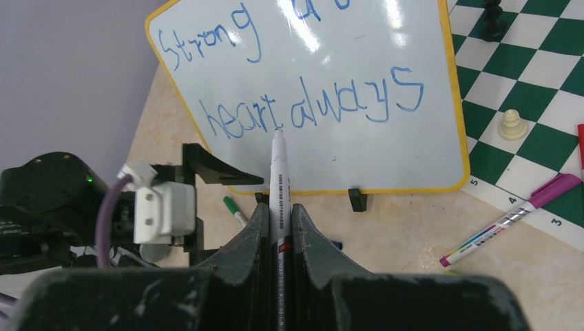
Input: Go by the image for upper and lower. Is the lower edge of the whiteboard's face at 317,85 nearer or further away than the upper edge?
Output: Further away.
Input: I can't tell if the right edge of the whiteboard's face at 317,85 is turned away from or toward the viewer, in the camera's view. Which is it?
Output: Toward.
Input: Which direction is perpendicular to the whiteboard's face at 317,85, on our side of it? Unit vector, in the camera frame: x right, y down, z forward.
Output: [-0.47, 0.51, -0.72]
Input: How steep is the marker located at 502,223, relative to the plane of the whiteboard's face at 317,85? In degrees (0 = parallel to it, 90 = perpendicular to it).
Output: 26 degrees.
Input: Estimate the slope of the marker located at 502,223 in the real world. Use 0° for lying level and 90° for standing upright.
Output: 1 degree.
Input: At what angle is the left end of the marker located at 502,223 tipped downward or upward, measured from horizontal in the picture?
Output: Down by 34 degrees.
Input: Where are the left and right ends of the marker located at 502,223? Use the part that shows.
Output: 441,264 and 575,175
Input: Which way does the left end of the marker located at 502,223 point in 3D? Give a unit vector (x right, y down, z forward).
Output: [-0.68, 0.66, 0.31]
